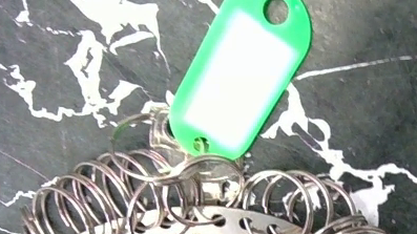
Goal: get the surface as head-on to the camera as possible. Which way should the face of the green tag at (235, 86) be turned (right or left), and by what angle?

turn it right by 15°

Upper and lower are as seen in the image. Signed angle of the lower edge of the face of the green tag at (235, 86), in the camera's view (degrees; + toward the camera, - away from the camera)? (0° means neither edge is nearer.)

-8

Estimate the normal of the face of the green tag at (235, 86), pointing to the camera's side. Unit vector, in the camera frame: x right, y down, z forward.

(-0.31, 0.20, -0.93)

